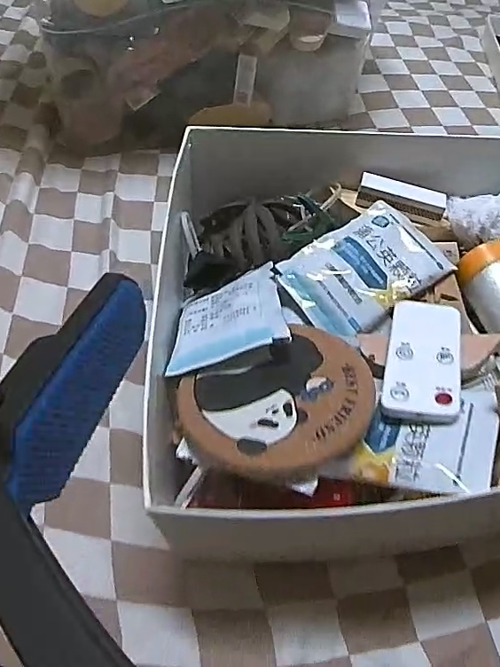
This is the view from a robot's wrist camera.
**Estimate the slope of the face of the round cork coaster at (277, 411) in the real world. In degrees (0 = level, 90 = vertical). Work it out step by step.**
Normal (right, down, forward): x=-0.12, y=-0.71, z=-0.70
Up: x=0.01, y=-0.54, z=-0.84
Result: 15°

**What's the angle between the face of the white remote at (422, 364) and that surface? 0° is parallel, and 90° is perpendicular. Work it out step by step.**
Normal (right, down, forward): x=-0.02, y=-0.71, z=-0.70
Other normal: x=-0.12, y=-0.71, z=-0.70
Result: 6°

